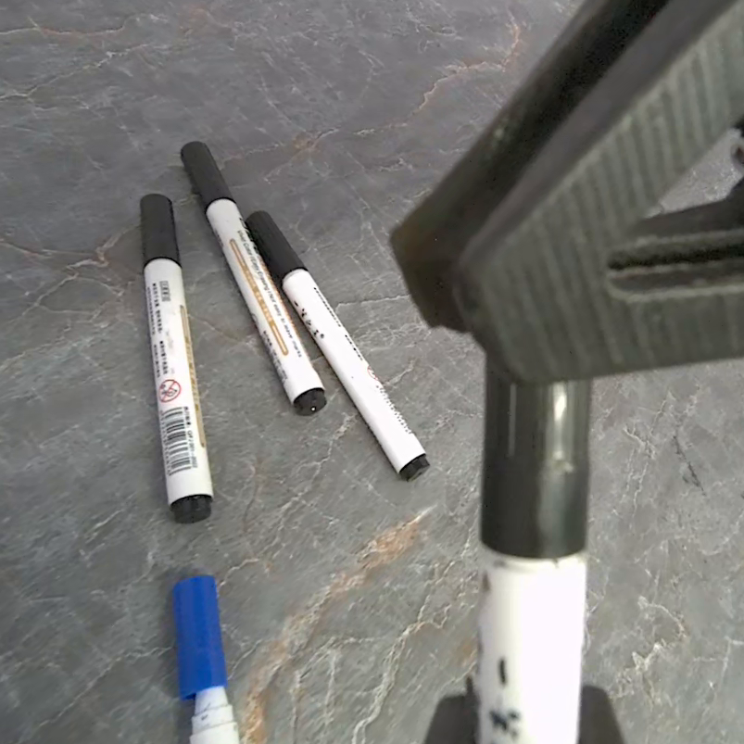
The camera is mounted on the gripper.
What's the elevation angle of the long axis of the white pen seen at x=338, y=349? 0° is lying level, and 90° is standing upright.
0°.

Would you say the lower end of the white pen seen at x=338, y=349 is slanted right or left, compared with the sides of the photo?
Right.

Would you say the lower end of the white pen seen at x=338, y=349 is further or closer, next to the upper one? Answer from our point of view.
Closer.

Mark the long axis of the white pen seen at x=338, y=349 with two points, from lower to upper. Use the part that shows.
x=419, y=475 and x=252, y=214

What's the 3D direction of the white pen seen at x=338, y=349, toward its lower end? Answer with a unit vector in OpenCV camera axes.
[0.53, 0.78, -0.32]

